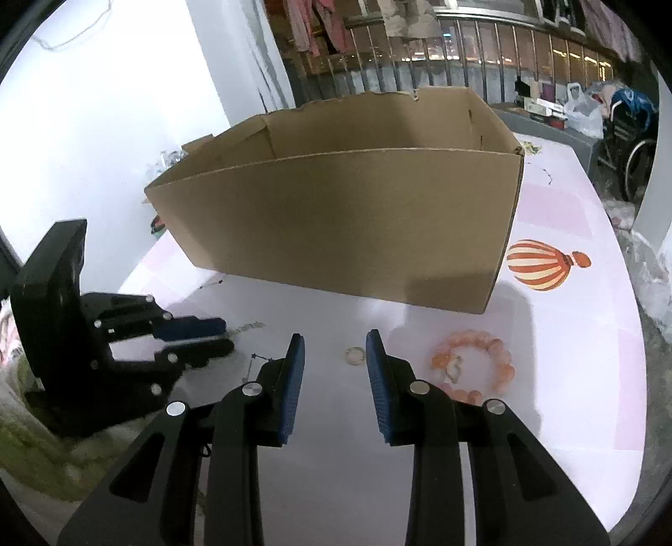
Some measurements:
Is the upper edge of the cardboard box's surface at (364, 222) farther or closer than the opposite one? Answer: Closer
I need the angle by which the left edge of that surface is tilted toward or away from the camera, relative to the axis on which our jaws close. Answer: Away by 21°
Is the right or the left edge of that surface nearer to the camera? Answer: Right
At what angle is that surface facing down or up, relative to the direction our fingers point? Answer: Down by 39°
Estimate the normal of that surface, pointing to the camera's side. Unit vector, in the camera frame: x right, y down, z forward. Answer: x=-0.35, y=0.75, z=-0.57
